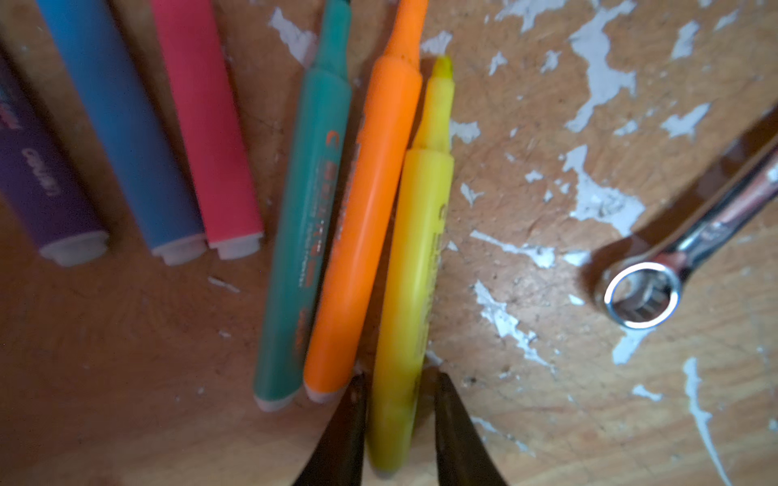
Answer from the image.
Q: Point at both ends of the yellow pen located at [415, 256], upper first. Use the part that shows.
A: [446, 56] and [383, 476]
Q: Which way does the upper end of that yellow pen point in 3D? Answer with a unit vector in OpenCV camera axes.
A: x=0.15, y=-0.98, z=-0.09
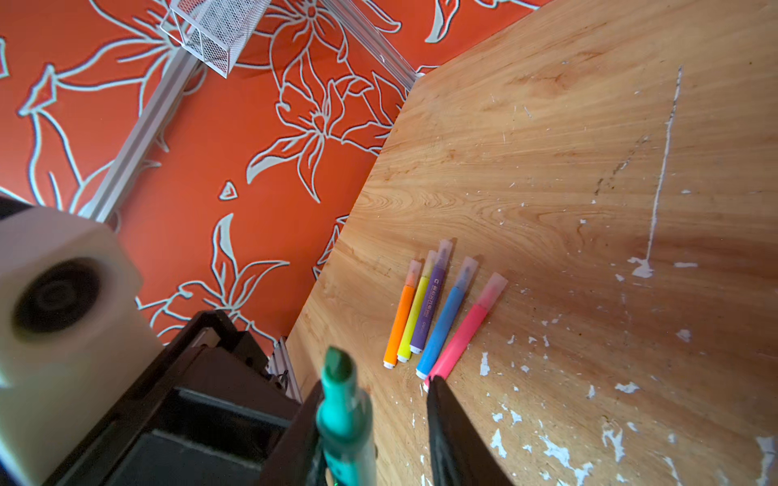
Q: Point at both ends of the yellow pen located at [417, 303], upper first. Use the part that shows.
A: [433, 250] and [399, 361]
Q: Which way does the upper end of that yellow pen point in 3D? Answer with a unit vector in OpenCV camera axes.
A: x=0.34, y=-0.89, z=0.29
